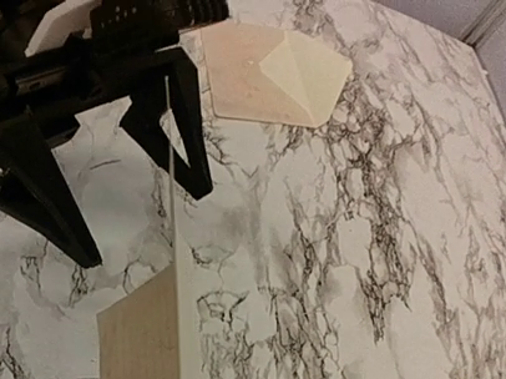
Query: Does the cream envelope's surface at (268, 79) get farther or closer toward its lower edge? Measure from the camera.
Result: Closer
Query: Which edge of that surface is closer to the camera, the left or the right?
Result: Left
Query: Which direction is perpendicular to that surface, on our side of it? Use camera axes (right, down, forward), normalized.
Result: (0.32, -0.49, -0.81)
